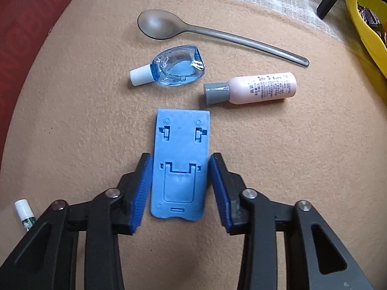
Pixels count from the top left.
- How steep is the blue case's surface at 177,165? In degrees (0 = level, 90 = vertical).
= 4°
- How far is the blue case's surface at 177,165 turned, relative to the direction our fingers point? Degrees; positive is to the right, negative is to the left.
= -2
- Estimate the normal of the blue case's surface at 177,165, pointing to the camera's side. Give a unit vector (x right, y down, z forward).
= x=0.03, y=-0.06, z=-1.00
